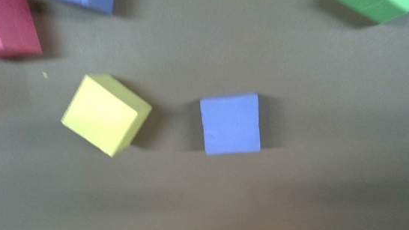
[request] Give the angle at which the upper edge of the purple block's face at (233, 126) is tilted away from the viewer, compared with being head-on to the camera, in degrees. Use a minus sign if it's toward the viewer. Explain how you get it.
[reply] Normal (right, down, forward): x=-0.12, y=0.13, z=-0.98
Result: -10
